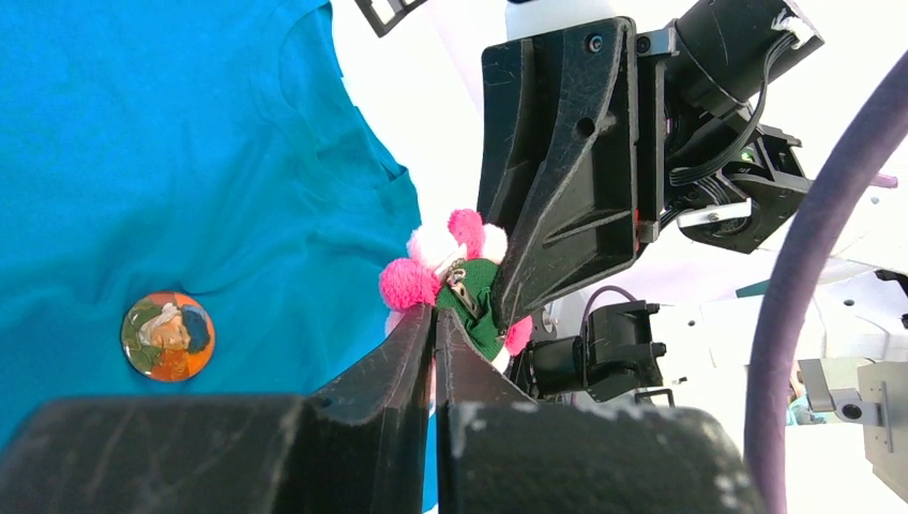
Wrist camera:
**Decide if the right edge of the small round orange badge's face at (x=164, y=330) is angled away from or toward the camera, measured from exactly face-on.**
away

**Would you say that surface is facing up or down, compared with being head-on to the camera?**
up

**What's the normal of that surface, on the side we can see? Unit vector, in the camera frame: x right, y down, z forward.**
x=0.83, y=-0.31, z=-0.46

